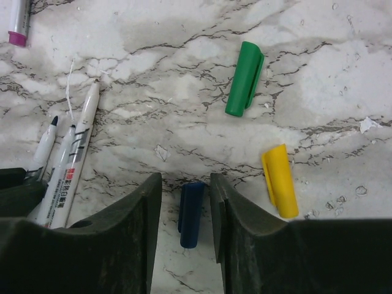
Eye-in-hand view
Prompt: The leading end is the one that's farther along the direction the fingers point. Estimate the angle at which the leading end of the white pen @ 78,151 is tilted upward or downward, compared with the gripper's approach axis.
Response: Up by 43°.

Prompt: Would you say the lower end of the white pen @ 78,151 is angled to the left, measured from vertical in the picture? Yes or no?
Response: Yes.

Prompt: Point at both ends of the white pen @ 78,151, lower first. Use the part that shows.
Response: 58,228 and 96,79

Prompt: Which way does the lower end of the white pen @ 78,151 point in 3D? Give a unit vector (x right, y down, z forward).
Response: (-0.27, 0.96, 0.05)

